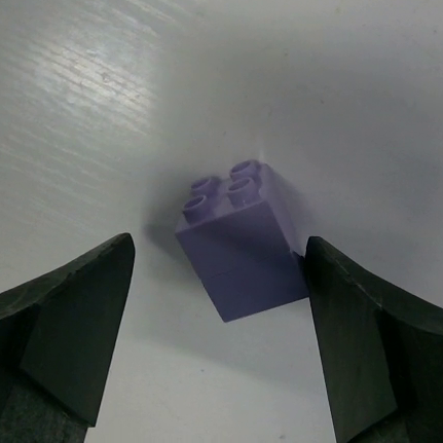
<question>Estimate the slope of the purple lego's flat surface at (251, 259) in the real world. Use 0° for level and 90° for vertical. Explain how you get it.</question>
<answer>Normal (right, down, forward): (-0.04, 0.47, -0.88)
Up: (-0.08, 0.47, -0.88)
Result: 2°</answer>
